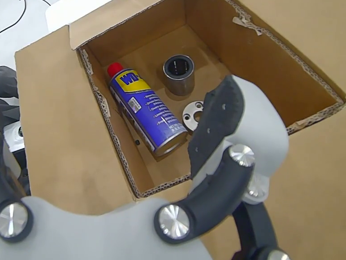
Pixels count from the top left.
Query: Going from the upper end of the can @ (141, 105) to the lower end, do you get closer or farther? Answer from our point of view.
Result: Closer.
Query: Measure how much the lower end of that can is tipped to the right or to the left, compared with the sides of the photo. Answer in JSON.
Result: {"direction": "right", "degrees": 35}
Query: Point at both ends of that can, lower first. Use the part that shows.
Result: (172, 150) and (111, 64)
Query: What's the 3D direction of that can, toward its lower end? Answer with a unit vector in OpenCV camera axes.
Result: [0.57, 0.77, -0.27]
